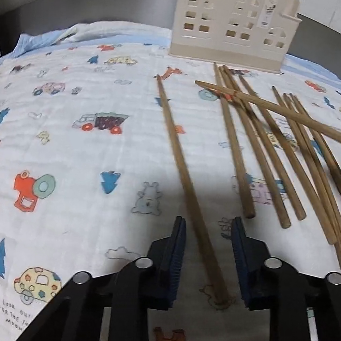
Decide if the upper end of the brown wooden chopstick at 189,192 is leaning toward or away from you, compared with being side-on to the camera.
Away.
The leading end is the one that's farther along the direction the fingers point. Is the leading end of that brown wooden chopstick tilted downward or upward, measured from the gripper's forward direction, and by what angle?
41 degrees up.
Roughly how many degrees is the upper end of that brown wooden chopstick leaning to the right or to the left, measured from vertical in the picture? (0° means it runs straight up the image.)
16 degrees left.
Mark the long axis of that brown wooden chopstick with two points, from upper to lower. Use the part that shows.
157,75 and 225,307
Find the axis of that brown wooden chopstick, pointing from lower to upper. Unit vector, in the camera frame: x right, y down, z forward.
[-0.19, -0.80, 0.57]
